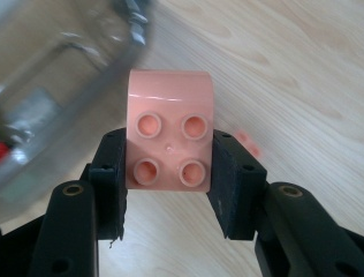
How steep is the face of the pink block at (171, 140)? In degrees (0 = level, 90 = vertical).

14 degrees.

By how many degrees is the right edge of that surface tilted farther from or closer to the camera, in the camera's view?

Farther from the camera by 4 degrees.

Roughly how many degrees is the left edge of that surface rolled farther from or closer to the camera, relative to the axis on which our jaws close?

Farther from the camera by 3 degrees.

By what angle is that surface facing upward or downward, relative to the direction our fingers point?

Upward by 14 degrees.

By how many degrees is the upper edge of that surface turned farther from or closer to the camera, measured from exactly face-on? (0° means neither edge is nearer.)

Closer to the camera by 4 degrees.

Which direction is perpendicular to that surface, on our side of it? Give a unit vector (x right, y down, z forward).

[0.11, 0.07, -0.99]

